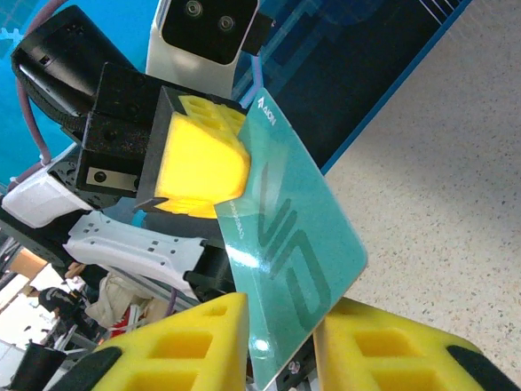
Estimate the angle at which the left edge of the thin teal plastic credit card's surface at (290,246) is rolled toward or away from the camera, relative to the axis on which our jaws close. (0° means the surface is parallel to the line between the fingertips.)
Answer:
Away by 56°.
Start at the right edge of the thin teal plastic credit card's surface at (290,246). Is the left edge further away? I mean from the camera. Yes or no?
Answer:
Yes.
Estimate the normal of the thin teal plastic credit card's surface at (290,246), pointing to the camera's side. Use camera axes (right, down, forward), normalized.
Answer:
(-0.86, -0.16, -0.48)
